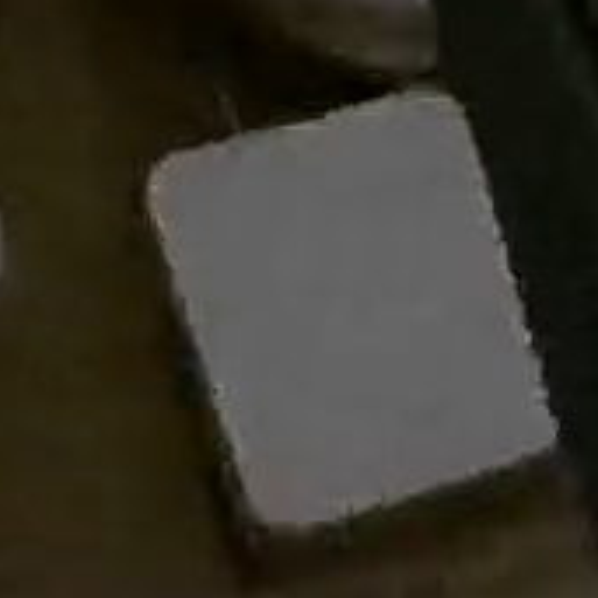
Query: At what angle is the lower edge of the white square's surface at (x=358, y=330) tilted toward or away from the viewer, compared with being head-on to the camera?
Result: toward the viewer by 17 degrees
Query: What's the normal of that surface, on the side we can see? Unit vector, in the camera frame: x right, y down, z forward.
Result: [0.09, -0.31, -0.95]
